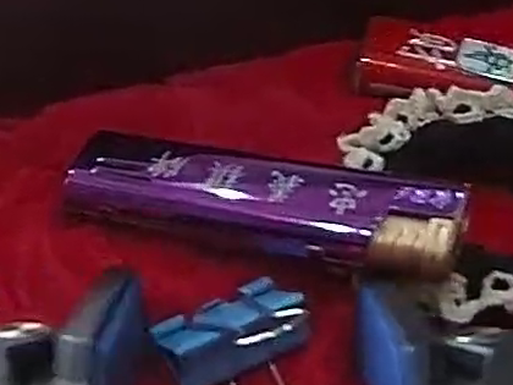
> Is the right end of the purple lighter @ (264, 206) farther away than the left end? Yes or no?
no
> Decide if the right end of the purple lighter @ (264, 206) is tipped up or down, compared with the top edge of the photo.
down
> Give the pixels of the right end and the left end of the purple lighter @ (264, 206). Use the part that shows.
(463, 244) and (66, 164)
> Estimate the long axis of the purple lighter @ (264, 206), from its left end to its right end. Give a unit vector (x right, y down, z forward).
x=0.92, y=0.18, z=-0.36
